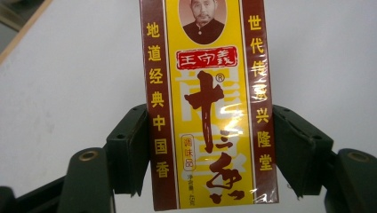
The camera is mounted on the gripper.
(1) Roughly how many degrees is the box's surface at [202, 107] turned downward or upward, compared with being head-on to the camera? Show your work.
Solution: Normal (right, down, forward): [-0.01, 0.02, -1.00]
Result: Down by 2°.
